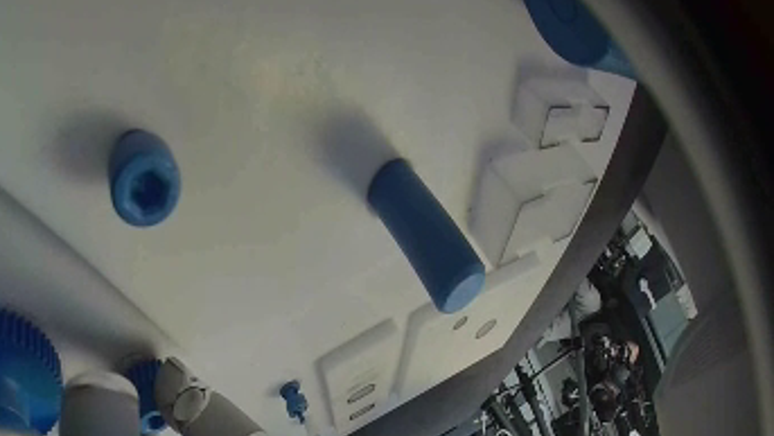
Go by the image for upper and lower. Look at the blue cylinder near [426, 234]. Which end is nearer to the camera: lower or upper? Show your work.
Ends: upper [376, 174]; lower [470, 301]
Axis, lower to upper (right, down, forward): (-0.58, -0.61, 0.53)
Result: The lower end.
